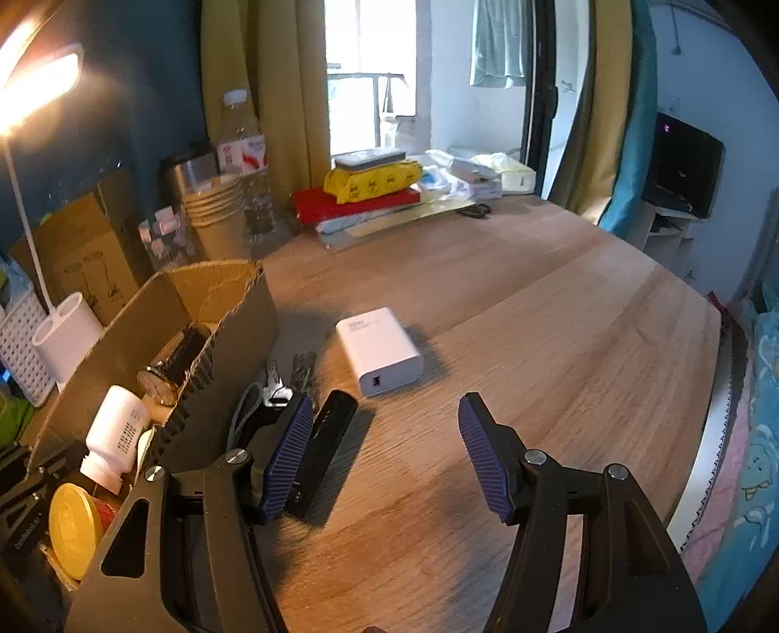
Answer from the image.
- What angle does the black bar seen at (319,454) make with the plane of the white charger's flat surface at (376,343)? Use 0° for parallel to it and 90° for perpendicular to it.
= 1 deg
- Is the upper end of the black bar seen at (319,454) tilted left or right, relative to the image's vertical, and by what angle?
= 22 deg right
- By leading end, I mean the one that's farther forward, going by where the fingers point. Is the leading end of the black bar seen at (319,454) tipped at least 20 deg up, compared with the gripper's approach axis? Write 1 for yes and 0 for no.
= 1
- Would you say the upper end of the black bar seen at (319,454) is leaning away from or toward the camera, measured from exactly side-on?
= away
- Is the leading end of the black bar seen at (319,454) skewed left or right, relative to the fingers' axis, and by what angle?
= 18 deg right
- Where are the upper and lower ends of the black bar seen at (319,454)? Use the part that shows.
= (345,391) and (293,516)
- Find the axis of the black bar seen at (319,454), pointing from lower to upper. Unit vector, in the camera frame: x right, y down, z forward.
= x=0.26, y=-0.67, z=0.70
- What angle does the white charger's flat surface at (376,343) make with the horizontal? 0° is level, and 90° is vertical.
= 0 deg
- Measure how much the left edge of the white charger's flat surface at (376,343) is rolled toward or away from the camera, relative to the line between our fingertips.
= 3 deg away
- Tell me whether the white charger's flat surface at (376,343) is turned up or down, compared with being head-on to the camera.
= up
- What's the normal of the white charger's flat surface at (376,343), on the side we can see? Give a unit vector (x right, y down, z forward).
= x=-0.03, y=-0.74, z=-0.67
